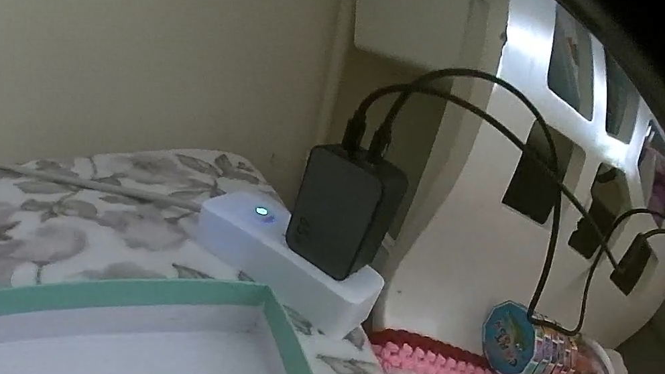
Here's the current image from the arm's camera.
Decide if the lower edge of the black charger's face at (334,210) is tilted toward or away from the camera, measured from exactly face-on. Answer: away
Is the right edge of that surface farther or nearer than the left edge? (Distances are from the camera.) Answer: nearer
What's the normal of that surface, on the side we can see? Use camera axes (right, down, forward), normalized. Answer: [-0.44, 0.20, -0.88]
